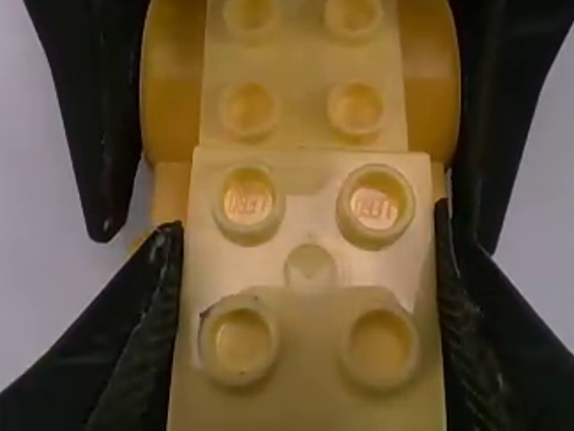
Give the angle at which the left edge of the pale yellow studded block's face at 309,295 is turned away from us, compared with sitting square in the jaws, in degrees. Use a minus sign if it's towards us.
1
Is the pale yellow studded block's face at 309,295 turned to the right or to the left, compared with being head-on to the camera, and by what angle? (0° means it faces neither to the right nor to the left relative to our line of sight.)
0 degrees.
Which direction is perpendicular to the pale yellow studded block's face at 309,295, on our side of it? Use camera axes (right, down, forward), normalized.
(-0.03, -0.17, -0.99)
